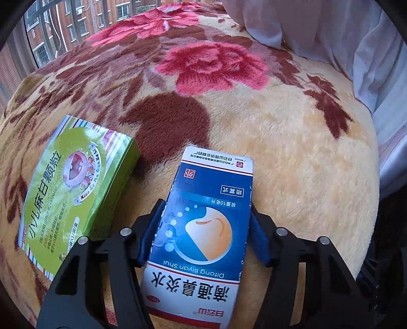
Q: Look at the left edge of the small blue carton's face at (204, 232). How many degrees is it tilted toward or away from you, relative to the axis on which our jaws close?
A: 1° toward
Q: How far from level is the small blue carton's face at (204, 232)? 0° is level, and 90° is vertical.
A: 14°
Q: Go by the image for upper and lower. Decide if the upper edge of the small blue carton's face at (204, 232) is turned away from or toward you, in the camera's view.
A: away
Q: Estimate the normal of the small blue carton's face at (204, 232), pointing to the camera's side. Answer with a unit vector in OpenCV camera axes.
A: [0.02, -0.59, -0.81]
